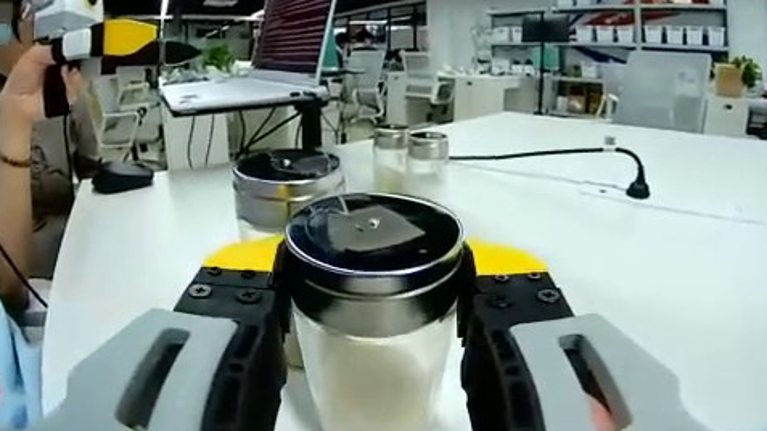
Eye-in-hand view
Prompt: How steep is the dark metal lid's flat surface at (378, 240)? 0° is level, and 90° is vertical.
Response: 6 deg

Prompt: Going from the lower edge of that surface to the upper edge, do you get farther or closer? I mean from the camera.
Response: farther

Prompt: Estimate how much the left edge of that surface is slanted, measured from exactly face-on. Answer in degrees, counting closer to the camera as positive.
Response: -1

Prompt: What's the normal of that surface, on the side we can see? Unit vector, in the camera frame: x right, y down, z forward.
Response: x=-0.01, y=-0.85, z=-0.53

